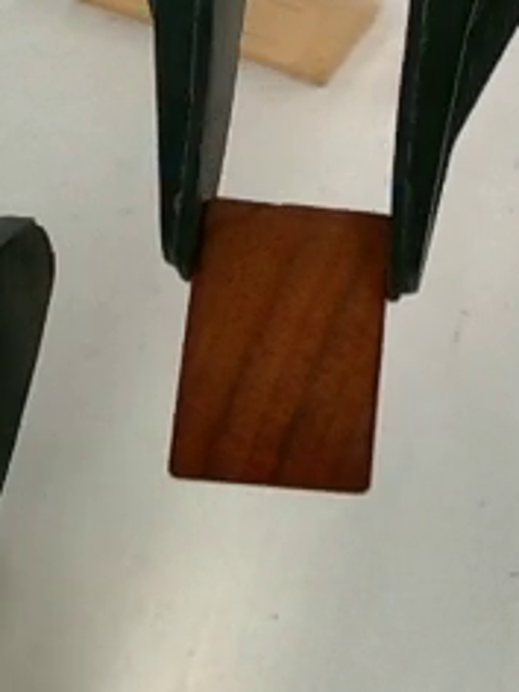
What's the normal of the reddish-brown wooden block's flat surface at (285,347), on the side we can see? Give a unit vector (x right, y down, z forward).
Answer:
x=-0.08, y=-0.13, z=-0.99
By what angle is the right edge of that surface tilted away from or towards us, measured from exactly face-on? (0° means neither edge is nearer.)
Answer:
towards by 3 degrees
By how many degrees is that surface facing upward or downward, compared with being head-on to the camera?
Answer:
up by 7 degrees
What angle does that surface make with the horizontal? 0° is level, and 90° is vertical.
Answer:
30 degrees
